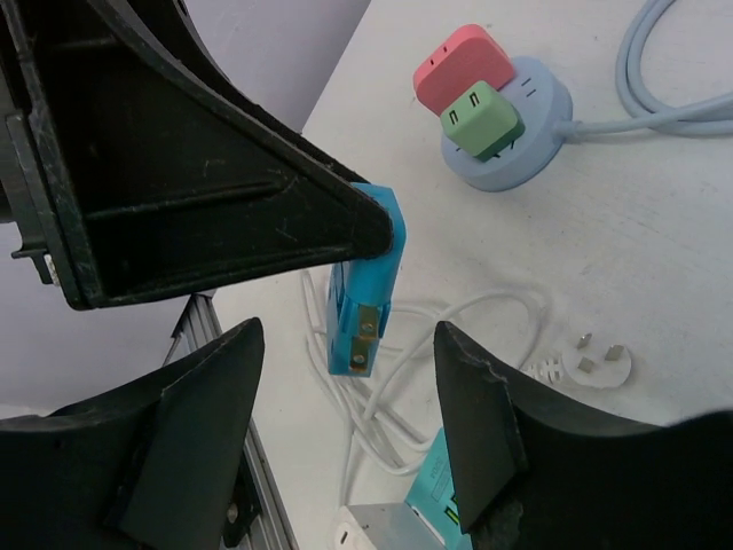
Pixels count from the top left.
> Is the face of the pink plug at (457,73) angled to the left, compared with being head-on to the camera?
Nope.
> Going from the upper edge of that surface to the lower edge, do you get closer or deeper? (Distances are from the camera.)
Deeper.
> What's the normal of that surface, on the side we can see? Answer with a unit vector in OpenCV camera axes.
x=0.08, y=0.81, z=-0.58
